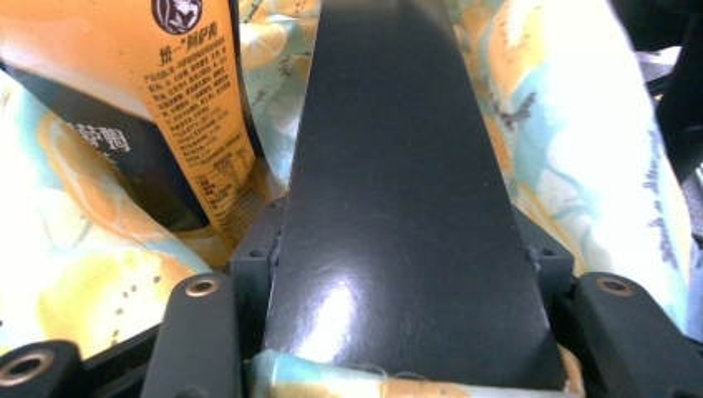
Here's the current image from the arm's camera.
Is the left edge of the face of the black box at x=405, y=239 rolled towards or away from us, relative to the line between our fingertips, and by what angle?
0 degrees
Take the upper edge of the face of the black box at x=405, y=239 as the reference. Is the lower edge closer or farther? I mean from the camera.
closer
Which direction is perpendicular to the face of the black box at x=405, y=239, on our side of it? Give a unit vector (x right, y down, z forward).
(0.00, -0.62, -0.78)
